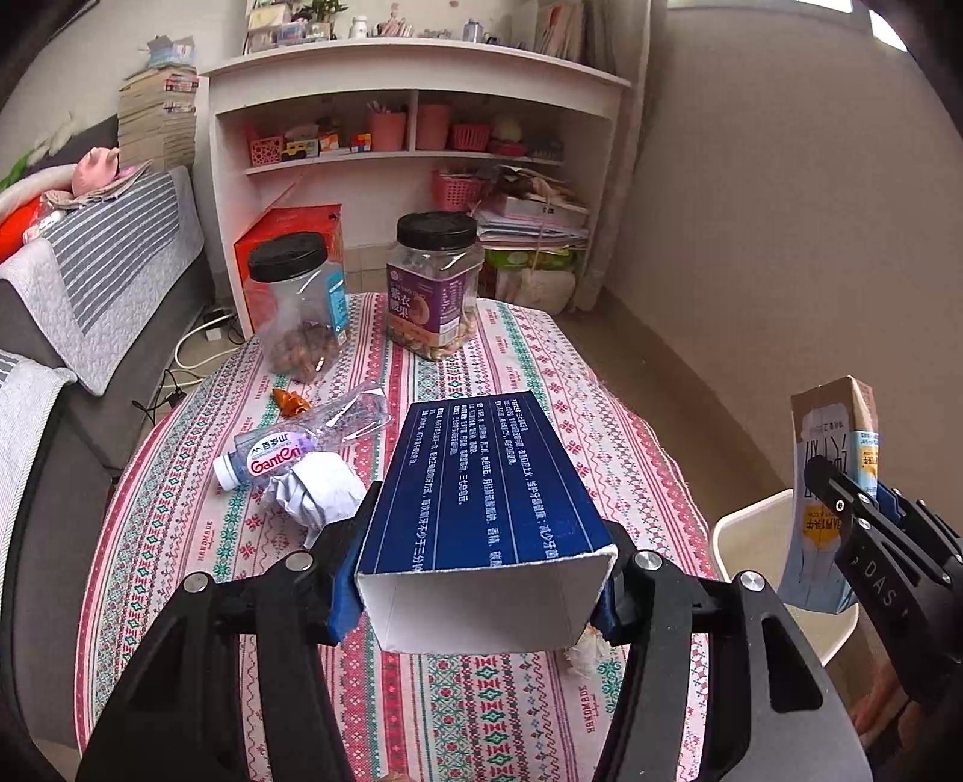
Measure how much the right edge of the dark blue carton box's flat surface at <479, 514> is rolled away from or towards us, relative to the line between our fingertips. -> 8 deg towards
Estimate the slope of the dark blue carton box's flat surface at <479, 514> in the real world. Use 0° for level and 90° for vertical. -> 28 deg
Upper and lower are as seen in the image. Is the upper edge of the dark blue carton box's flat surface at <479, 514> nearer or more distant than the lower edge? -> more distant
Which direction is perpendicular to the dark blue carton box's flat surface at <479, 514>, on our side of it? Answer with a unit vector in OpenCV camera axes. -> (-0.12, -0.95, -0.30)
